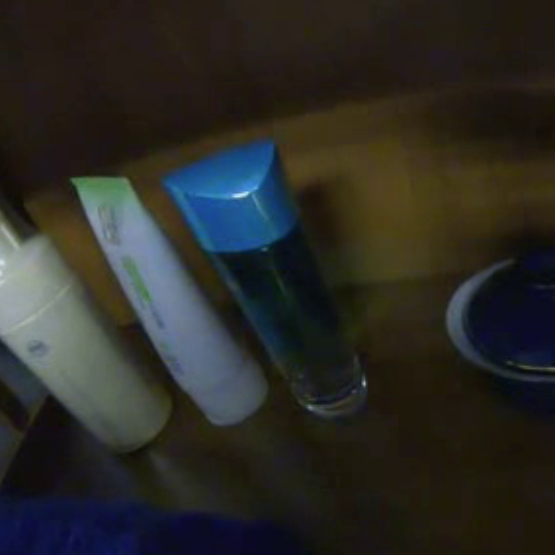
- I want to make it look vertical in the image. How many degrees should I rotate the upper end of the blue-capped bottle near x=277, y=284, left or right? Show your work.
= Ends: upper x=215, y=153; lower x=346, y=415
Result: Turn it 26 degrees right
